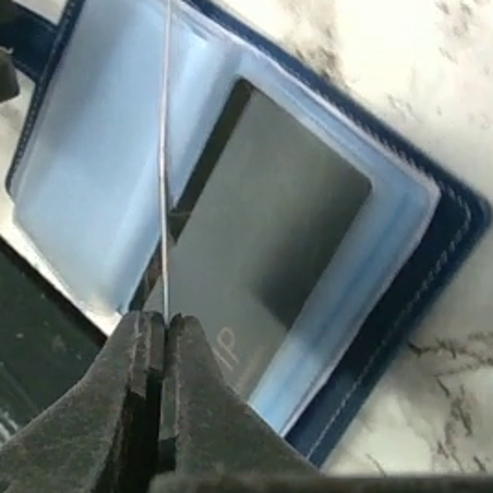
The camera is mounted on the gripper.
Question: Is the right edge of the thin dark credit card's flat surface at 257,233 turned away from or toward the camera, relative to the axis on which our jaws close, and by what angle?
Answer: toward the camera by 42 degrees

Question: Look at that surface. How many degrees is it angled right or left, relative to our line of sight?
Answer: left by 38 degrees

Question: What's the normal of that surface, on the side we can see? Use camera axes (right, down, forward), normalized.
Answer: [-0.63, 0.06, -0.77]

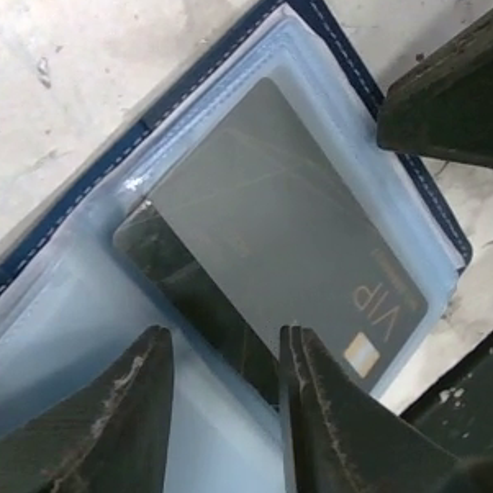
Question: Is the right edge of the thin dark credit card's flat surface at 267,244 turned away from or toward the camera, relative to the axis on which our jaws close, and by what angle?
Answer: away from the camera by 34 degrees

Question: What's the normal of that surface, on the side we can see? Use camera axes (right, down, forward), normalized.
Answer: [0.54, 0.09, -0.84]

